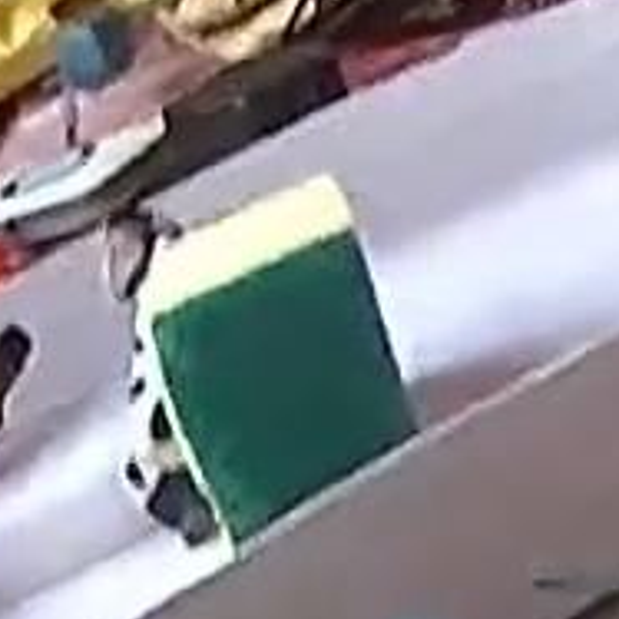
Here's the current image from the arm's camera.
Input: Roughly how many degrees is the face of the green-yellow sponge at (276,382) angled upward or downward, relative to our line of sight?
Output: Down by 23 degrees
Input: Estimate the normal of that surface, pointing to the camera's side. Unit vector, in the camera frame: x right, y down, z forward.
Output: (0.04, 0.35, -0.93)
